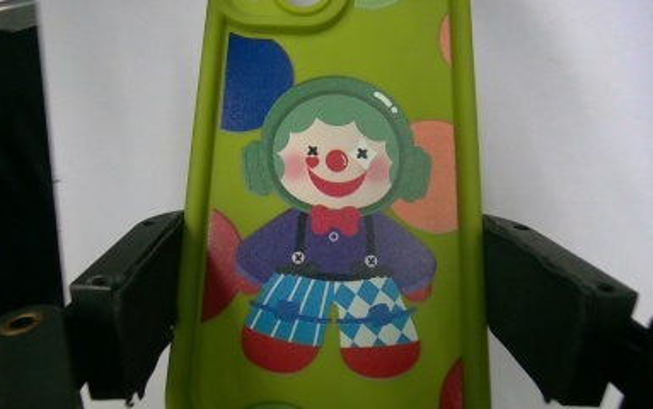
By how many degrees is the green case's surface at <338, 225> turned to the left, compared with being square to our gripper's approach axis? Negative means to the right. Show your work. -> Normal (right, down, forward): x=0.09, y=-0.19, z=-0.98
Fingers: x=-0.09, y=-0.31, z=0.95
Result: 1
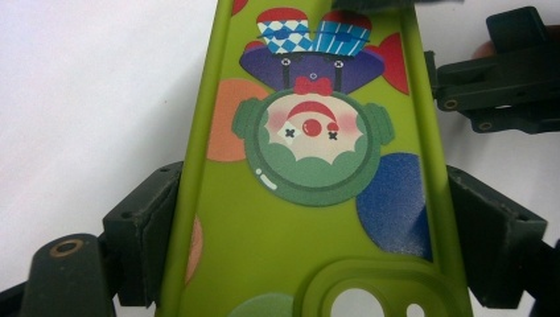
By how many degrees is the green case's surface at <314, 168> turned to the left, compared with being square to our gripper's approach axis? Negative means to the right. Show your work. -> Normal (right, down, forward): x=-0.03, y=-0.34, z=-0.94
Fingers: x=0.00, y=-0.30, z=0.95
Result: 2
